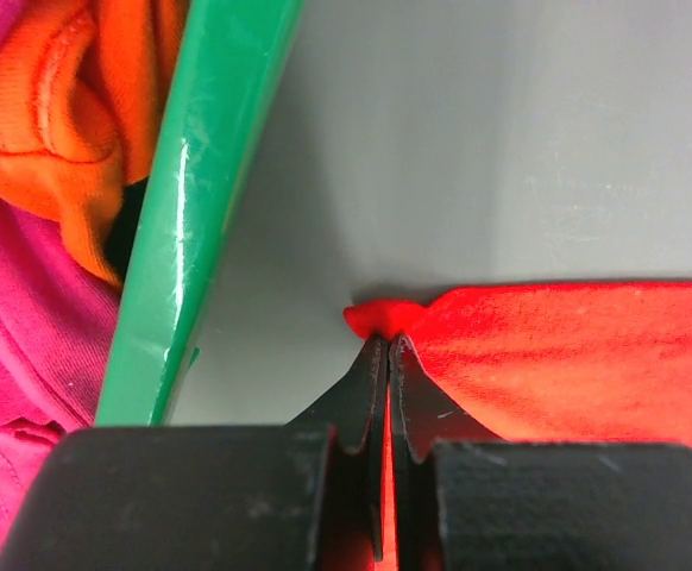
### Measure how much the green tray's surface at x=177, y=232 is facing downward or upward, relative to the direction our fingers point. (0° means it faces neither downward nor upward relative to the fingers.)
20 degrees up

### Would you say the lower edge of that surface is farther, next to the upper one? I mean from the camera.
yep

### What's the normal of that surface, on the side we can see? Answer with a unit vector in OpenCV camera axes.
[-0.05, 0.50, -0.87]

